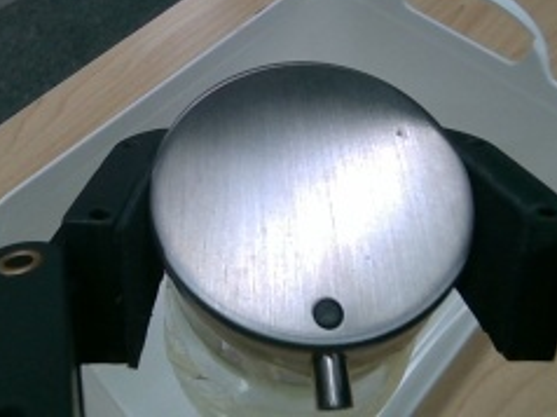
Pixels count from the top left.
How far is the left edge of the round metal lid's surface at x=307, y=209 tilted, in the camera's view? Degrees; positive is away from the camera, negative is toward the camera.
-7
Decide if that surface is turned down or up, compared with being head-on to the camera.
up
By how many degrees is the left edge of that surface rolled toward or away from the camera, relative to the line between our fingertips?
toward by 1°
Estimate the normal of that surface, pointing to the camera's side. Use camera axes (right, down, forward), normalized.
(0.07, -0.46, -0.88)
